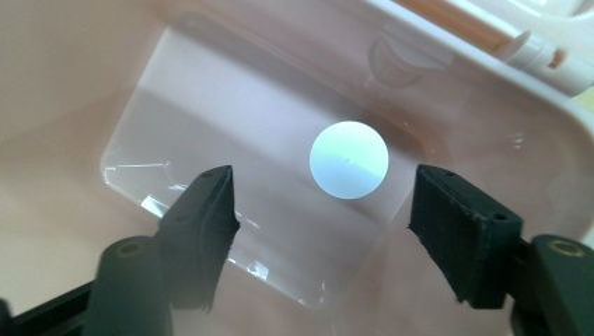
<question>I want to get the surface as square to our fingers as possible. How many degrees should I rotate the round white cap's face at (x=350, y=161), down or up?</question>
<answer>Turn it down by 13°</answer>
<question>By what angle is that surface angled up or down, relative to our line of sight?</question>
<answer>Down by 3°</answer>
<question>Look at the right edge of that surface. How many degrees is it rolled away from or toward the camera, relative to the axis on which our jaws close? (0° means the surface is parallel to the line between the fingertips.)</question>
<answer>Toward the camera by 6°</answer>
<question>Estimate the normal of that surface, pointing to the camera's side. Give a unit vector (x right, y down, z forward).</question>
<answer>(-0.11, 0.08, -0.99)</answer>
